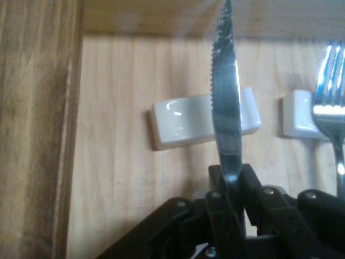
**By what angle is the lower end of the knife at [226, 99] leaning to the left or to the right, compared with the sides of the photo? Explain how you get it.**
Ends: lower [231, 192]; upper [221, 0]
Result: 3° right.

